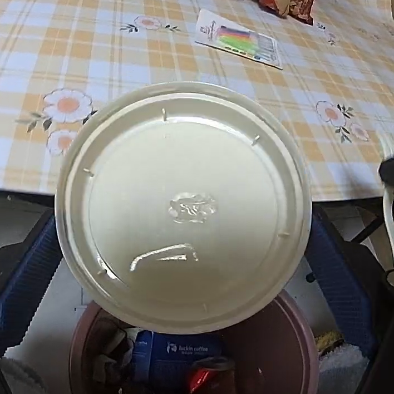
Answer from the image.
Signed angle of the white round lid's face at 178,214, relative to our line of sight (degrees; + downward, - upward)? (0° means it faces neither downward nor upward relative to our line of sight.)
-8
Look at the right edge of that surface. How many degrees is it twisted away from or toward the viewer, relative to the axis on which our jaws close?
5° away from the viewer
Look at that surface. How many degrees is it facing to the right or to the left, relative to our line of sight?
6° to the right
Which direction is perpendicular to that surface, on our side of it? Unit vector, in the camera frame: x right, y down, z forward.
(0.15, -0.19, -0.97)
